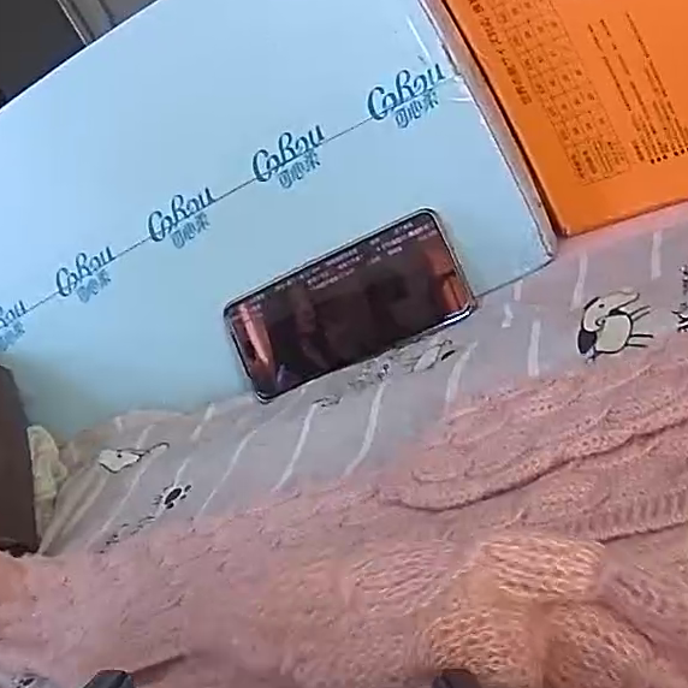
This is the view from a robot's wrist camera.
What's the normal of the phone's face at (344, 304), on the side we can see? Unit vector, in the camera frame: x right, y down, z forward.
x=-0.33, y=-0.04, z=-0.94

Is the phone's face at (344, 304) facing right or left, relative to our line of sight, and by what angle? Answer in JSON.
{"direction": "left", "degrees": 19}

